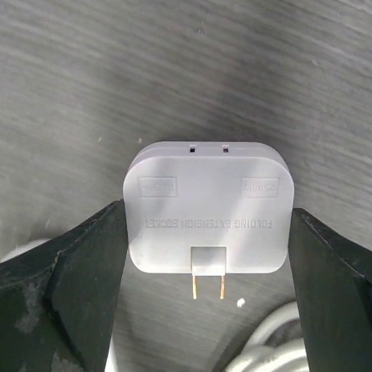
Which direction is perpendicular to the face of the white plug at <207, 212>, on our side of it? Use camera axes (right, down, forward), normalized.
x=-0.08, y=0.33, z=-0.94
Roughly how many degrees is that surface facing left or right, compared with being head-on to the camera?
1° left.
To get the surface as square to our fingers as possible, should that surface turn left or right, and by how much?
0°.
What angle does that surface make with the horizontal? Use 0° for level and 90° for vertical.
4°.
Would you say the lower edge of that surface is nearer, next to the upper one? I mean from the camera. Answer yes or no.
No.
